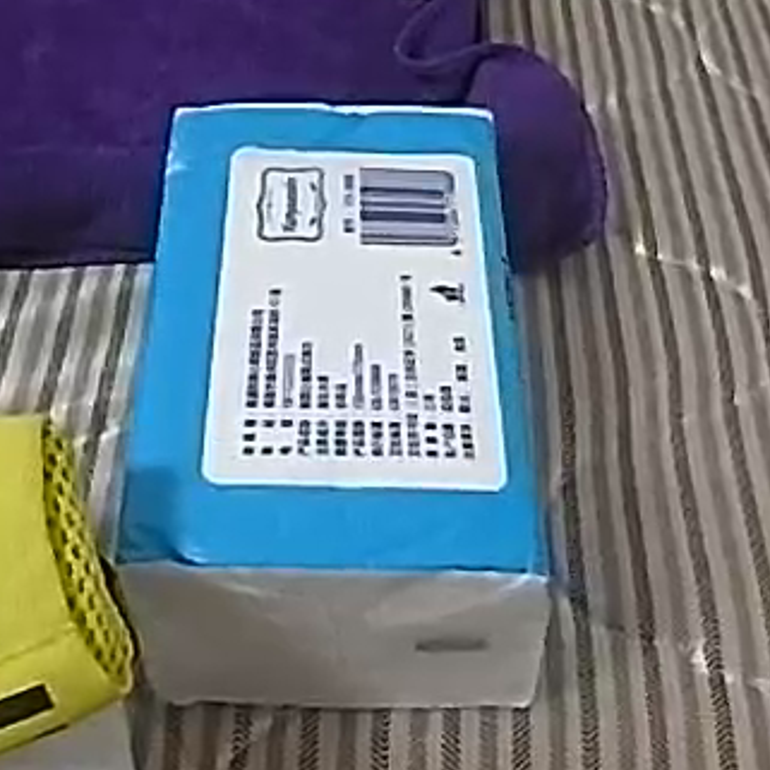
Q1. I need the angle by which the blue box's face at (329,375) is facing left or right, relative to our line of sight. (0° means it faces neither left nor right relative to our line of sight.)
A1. 2° right.

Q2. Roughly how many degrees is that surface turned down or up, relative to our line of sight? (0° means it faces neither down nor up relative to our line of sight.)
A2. 43° up.

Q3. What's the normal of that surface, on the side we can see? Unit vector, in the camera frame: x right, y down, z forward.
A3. [0.05, -0.68, -0.73]

